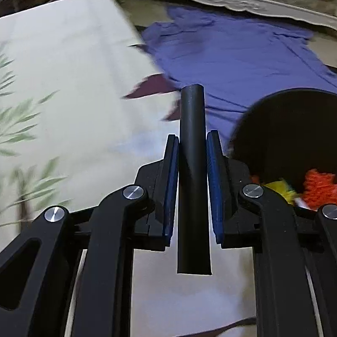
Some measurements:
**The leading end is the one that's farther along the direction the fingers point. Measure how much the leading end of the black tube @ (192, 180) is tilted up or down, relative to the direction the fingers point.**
Up by 38 degrees

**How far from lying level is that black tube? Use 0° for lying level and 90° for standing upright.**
10 degrees

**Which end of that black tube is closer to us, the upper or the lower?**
The lower end

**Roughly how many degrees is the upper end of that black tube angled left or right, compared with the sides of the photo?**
0 degrees

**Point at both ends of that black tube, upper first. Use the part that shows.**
(191, 84) and (193, 274)

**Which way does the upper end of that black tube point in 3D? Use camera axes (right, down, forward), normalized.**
x=0.04, y=-0.96, z=0.29

